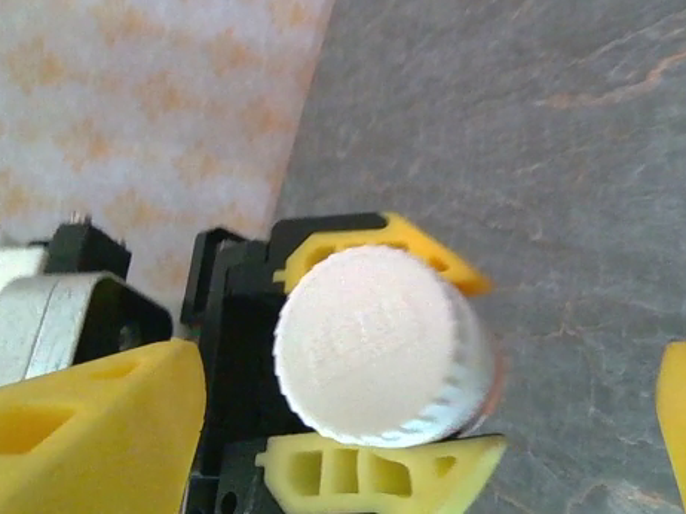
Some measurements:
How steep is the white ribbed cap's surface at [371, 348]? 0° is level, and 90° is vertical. 41°
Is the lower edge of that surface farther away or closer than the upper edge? closer
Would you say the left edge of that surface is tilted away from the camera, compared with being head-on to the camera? yes
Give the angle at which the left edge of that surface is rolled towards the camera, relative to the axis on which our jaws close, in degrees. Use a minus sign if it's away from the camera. -8
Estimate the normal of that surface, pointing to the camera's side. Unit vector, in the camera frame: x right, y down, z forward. x=-0.28, y=-0.32, z=-0.90
